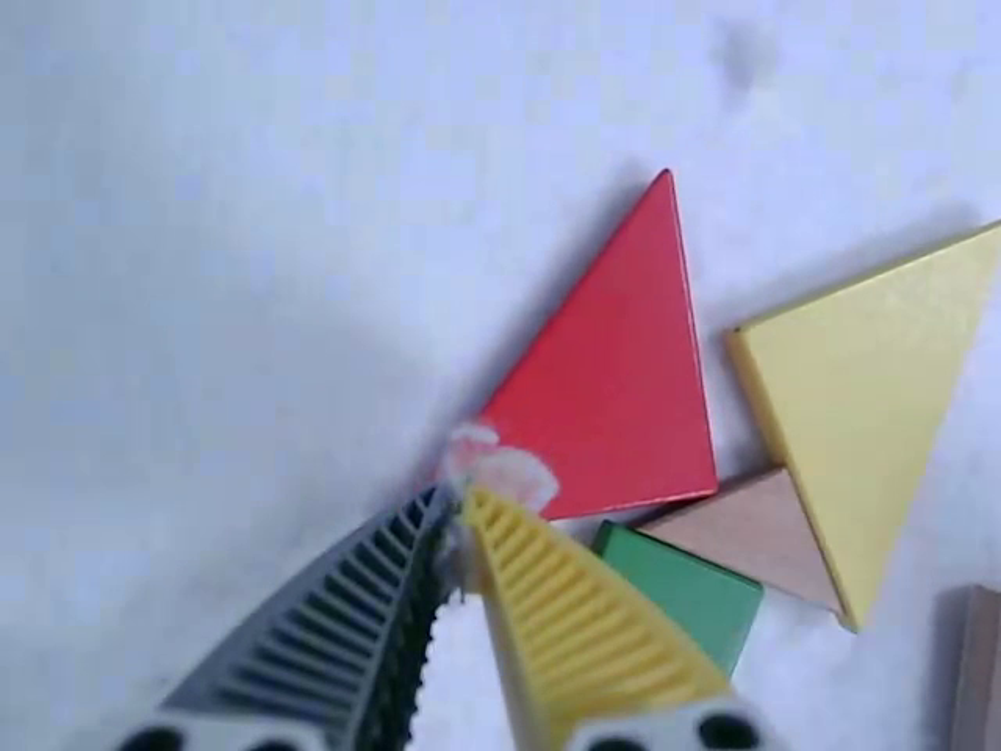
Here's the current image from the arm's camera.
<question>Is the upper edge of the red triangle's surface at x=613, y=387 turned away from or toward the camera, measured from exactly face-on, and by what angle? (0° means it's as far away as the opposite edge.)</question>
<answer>1° away from the camera</answer>
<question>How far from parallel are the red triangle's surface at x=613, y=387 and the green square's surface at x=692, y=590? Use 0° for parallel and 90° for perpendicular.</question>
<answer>1°</answer>
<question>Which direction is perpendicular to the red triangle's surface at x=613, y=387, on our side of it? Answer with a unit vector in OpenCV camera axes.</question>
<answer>x=0.06, y=-0.03, z=-1.00</answer>
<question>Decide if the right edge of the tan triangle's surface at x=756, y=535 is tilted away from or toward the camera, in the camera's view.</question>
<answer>away from the camera</answer>
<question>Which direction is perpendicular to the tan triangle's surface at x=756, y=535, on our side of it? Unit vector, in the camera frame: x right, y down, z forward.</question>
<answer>x=0.09, y=0.02, z=-1.00</answer>
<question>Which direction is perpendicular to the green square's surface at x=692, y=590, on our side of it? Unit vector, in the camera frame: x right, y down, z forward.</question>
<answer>x=0.06, y=-0.02, z=-1.00</answer>
